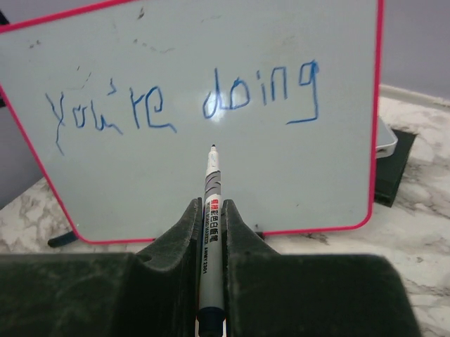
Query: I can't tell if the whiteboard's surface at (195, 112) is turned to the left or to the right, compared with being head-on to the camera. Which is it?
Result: left
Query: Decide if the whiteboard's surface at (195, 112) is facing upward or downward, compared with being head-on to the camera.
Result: down
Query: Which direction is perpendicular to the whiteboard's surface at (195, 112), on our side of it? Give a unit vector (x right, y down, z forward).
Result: x=-0.15, y=0.42, z=-0.89
